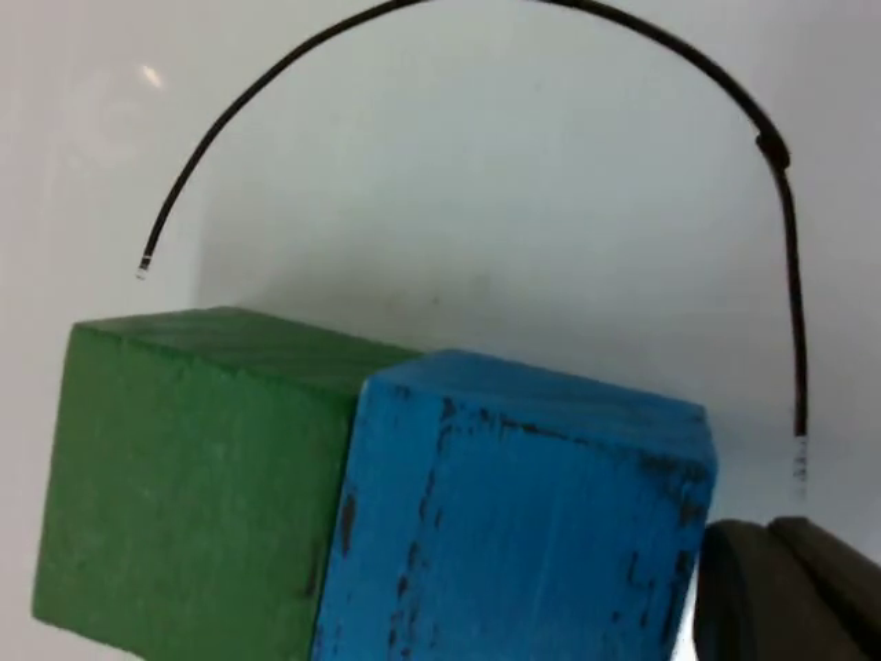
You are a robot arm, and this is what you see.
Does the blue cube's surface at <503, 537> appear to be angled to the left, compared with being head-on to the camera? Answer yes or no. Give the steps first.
Normal (right, down, forward): [-0.27, 0.04, -0.96]
Result: yes
